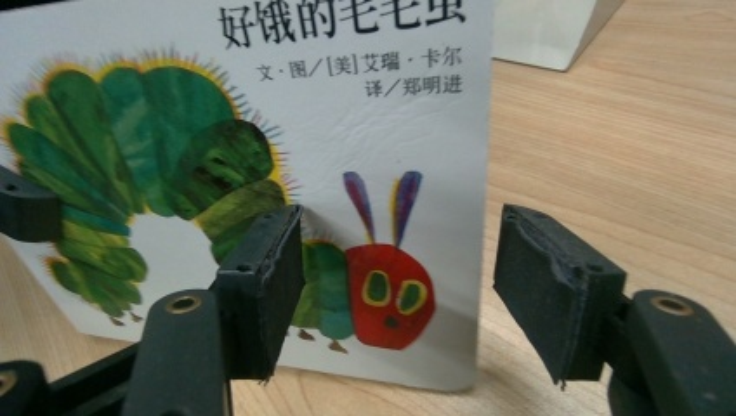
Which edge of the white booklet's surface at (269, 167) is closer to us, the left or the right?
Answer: the right edge
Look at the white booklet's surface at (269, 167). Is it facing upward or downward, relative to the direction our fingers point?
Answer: downward
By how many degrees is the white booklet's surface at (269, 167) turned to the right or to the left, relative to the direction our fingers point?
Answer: 14 deg to the left
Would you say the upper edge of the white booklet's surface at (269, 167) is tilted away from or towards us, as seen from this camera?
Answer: towards us
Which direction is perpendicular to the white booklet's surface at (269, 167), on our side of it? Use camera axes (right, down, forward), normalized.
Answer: [-0.24, 0.46, -0.85]
